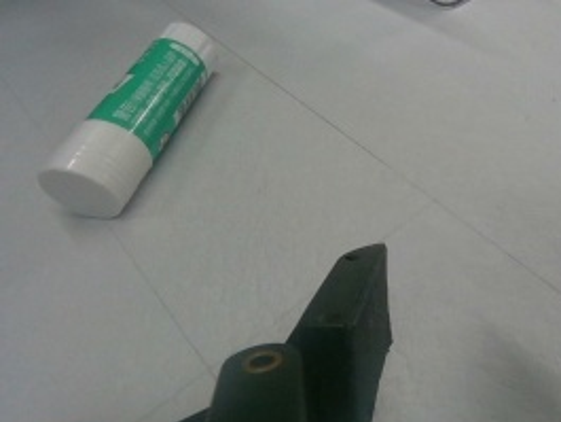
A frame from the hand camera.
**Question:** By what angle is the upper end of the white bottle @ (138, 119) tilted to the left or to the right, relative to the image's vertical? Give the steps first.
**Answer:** Ends: upper (204, 34); lower (69, 209)
Result: 38° to the right

